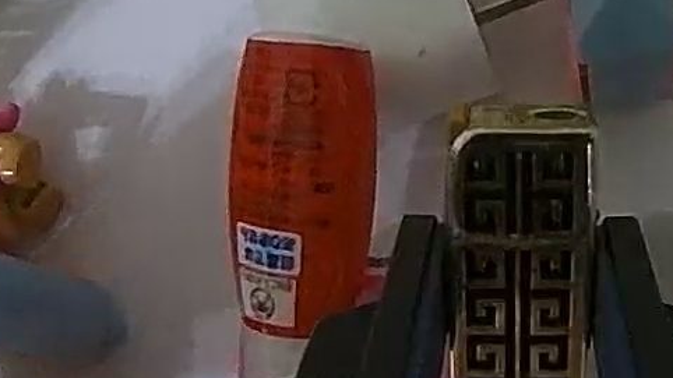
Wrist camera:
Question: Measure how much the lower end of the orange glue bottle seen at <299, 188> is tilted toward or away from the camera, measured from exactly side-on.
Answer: away from the camera by 6 degrees

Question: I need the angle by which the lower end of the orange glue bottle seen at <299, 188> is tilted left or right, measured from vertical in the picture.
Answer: 0 degrees

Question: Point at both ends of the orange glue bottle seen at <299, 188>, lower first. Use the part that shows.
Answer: <300, 339> and <302, 37>

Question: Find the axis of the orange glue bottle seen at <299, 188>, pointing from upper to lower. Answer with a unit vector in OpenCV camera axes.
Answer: x=-0.02, y=0.99, z=0.10

